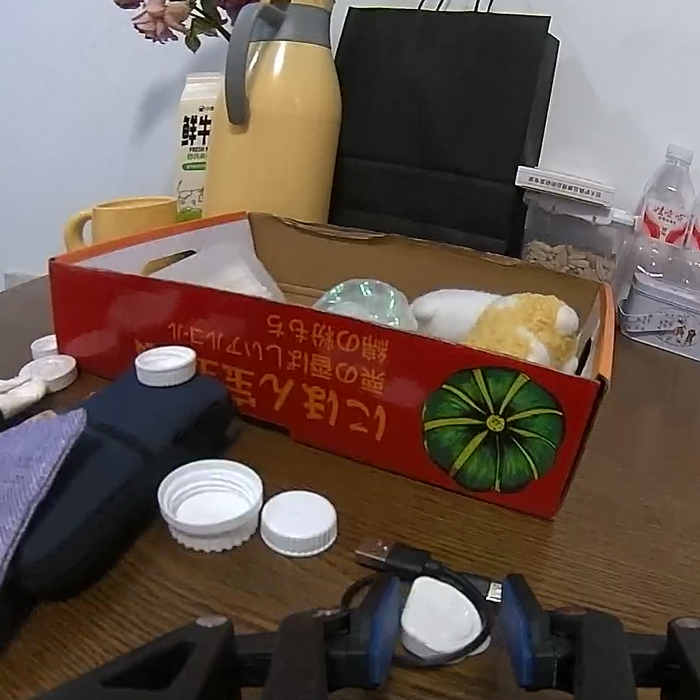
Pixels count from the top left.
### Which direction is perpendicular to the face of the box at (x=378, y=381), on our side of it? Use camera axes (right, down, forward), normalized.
x=-0.43, y=0.34, z=-0.84

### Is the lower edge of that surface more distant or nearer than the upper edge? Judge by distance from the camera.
more distant

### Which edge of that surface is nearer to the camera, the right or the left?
right

